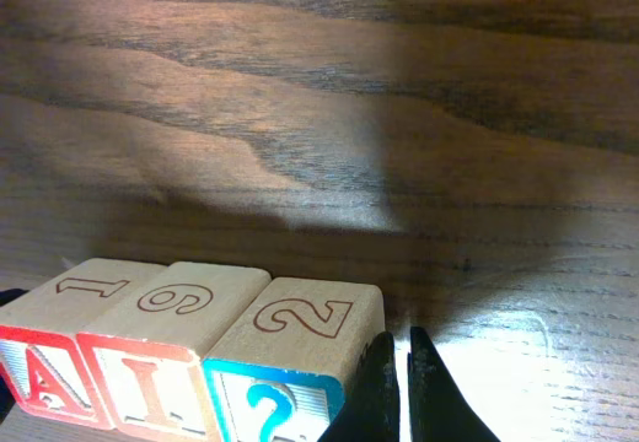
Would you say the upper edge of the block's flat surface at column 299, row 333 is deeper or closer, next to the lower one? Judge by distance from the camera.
deeper
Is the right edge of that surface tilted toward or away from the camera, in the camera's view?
toward
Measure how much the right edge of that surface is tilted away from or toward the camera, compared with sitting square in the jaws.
3 deg toward
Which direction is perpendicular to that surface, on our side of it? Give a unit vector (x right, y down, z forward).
x=-0.12, y=-0.90, z=-0.43
